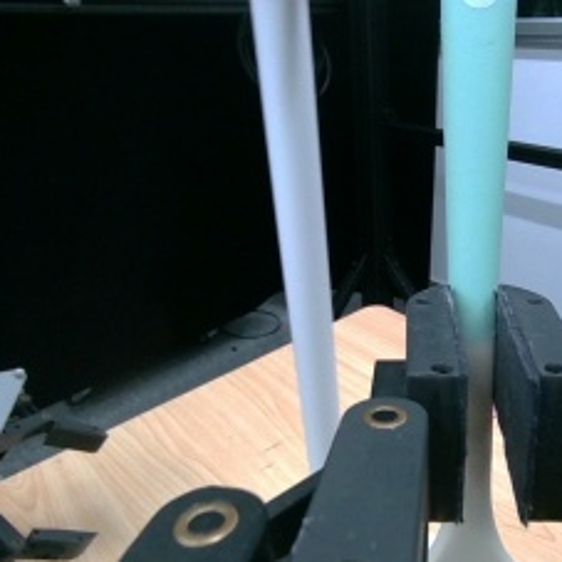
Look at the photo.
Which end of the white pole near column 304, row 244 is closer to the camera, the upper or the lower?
the upper end

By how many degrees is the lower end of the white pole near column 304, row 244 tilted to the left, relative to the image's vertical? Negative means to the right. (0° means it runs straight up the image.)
-6

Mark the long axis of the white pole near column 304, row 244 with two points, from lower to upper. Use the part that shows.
column 327, row 467 and column 279, row 0

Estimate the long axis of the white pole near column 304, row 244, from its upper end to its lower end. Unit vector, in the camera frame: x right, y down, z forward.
x=0.11, y=0.91, z=0.41

